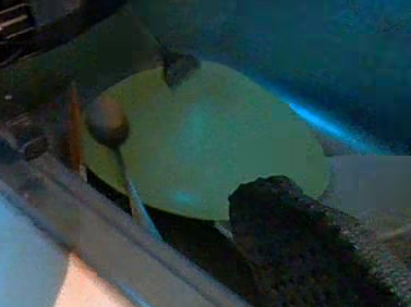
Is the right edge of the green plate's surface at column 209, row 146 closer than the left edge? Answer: No.
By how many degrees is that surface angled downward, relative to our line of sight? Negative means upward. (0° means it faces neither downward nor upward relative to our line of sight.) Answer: -44
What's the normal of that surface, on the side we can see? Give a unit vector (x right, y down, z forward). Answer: [0.21, -0.66, -0.72]
